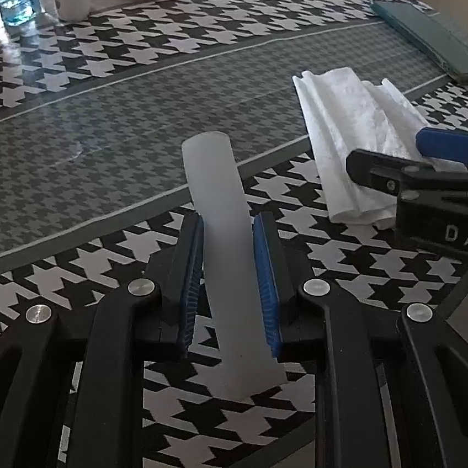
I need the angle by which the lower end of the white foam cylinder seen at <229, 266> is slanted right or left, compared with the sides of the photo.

10 degrees right.

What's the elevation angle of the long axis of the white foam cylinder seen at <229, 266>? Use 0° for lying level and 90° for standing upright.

10 degrees.

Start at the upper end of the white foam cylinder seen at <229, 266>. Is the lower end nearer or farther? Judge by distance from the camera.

Nearer.

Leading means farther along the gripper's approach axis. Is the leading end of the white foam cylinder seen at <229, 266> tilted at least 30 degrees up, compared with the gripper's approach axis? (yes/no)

Yes.

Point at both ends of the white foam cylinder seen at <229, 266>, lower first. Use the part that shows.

<252, 397> and <207, 132>

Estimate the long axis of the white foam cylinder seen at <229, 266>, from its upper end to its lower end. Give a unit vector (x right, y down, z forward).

(0.17, 0.94, -0.29)

